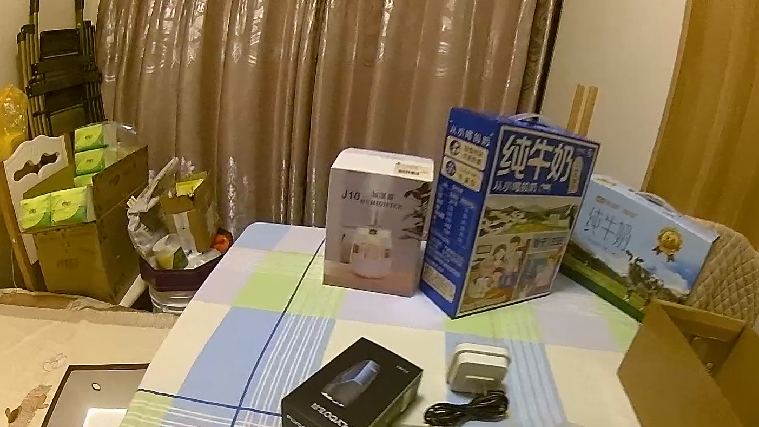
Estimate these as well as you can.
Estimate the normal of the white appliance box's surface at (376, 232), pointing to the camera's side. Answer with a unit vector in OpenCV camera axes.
x=-0.11, y=0.34, z=-0.94
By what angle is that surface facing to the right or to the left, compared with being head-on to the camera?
To the left by 7 degrees.
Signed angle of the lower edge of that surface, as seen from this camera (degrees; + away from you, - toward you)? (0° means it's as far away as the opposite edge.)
23
